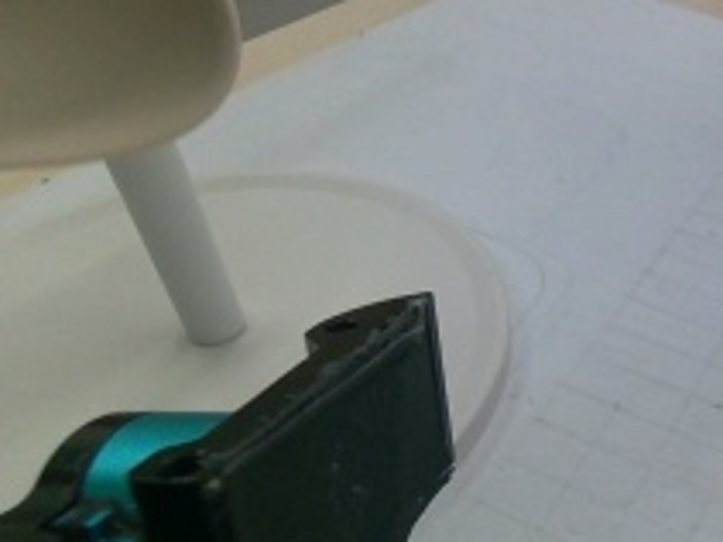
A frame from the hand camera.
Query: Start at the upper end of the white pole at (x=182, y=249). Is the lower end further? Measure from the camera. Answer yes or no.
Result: yes
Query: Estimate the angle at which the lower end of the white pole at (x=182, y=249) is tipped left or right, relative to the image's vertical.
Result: right by 24°
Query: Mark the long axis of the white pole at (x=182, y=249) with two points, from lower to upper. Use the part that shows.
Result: (x=224, y=342) and (x=138, y=150)
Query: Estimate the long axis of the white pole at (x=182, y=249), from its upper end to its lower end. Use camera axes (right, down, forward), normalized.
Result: (0.18, 0.77, 0.61)
